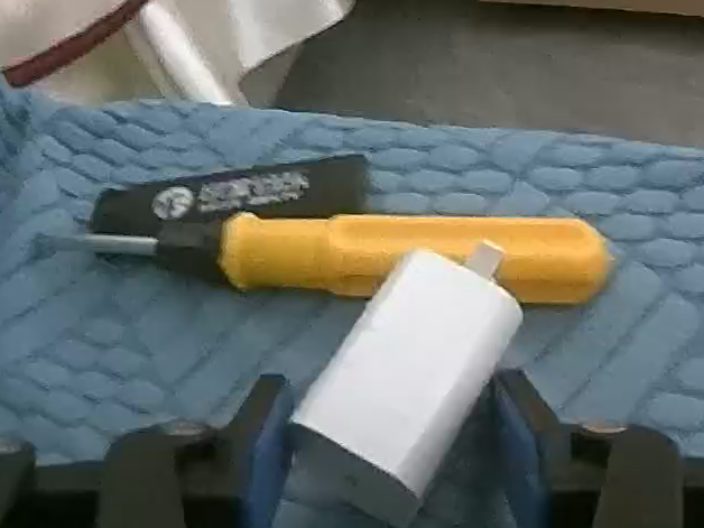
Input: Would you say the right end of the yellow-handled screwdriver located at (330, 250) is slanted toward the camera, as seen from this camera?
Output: Yes
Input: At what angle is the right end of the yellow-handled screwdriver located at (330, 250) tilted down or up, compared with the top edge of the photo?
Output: 1 deg up
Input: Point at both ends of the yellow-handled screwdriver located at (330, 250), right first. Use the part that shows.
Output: (610, 244) and (50, 251)
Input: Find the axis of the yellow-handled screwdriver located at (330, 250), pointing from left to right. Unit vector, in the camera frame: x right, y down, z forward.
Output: [0.94, -0.01, -0.34]
